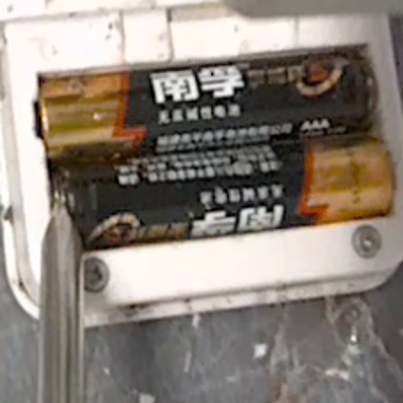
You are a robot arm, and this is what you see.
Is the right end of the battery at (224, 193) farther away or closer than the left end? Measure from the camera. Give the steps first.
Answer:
Ends: right (394, 173); left (60, 212)
Axis, left to right (right, down, forward): (0.97, -0.11, 0.21)
Result: Farther away.
